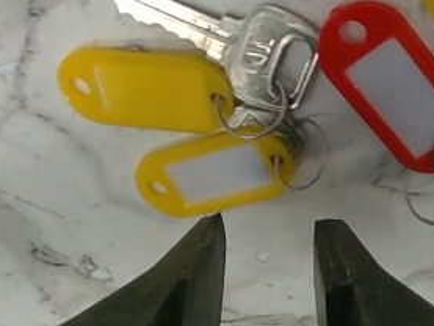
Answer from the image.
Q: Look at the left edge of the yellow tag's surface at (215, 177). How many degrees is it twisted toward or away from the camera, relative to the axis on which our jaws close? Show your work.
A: Normal (right, down, forward): (-0.33, 0.56, -0.76)
Line between the fingertips: (0.99, -0.01, -0.11)
Result: 14° away from the camera
